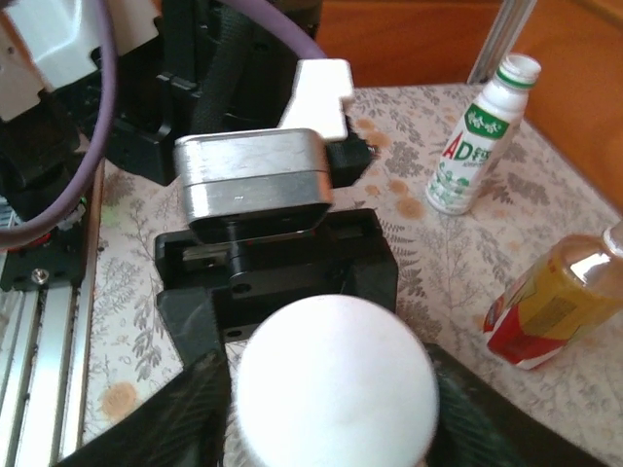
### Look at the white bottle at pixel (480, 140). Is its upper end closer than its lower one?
yes

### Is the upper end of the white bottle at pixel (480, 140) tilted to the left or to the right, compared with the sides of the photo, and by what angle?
right by 28°

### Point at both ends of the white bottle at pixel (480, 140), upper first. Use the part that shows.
(525, 56) and (442, 212)

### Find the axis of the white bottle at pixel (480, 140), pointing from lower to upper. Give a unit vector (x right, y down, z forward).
x=0.15, y=-0.69, z=-0.71

